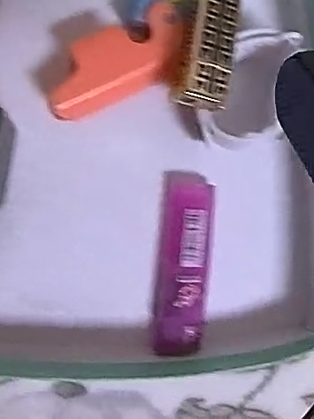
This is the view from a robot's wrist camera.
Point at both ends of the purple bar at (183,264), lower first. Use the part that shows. (174,356) and (188,171)
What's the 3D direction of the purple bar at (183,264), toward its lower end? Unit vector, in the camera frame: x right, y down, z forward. (-0.03, 1.00, -0.01)
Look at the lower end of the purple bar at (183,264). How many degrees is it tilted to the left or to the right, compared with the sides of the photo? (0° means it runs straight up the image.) 4 degrees left
